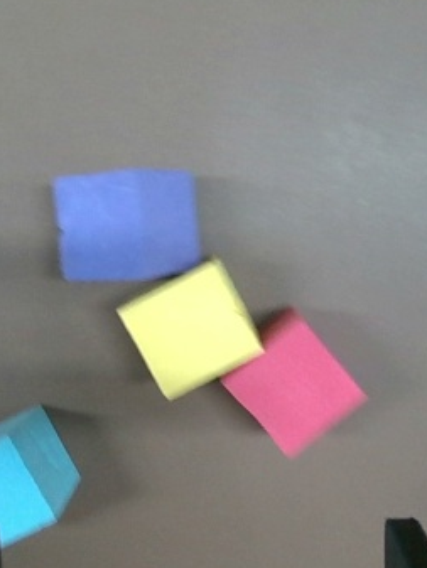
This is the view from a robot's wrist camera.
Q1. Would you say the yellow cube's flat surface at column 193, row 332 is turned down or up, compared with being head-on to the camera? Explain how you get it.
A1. Normal (right, down, forward): (-0.03, 0.12, -0.99)
Result: Down.

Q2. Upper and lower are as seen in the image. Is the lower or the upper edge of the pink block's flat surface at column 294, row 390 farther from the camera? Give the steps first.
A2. Normal (right, down, forward): (-0.05, 0.10, -0.99)
Result: Lower.

